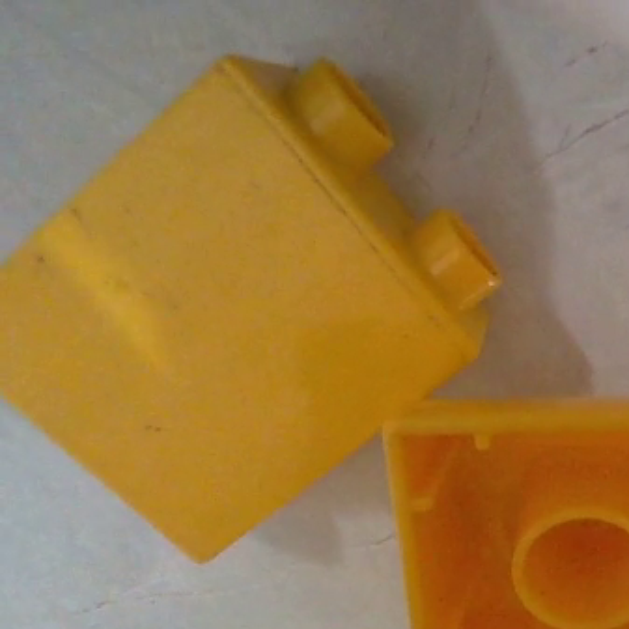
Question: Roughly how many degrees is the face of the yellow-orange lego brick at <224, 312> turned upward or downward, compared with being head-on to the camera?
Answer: downward by 15°

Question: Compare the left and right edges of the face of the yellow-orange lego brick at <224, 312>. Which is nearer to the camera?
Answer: the right edge

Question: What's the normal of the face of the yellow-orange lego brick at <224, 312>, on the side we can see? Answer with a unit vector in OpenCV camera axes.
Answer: [-0.28, 0.23, -0.93]

